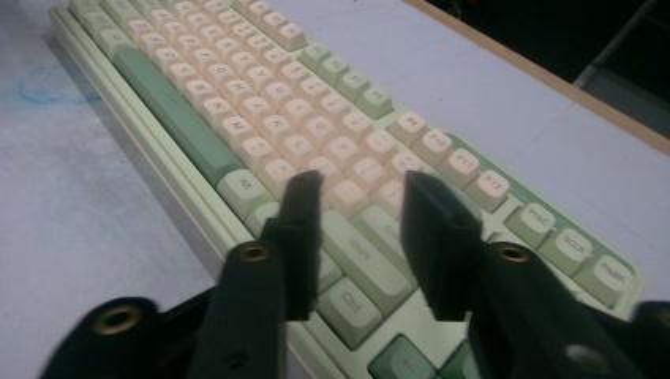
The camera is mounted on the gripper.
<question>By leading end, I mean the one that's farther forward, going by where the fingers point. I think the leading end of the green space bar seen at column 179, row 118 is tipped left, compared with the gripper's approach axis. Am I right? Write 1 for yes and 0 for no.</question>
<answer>1</answer>
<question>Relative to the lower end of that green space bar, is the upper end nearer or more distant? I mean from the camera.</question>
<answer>more distant</answer>
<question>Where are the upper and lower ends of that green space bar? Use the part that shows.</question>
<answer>column 120, row 49 and column 229, row 177</answer>
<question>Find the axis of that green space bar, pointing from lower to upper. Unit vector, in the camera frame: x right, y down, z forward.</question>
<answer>[-0.66, -0.65, 0.38]</answer>
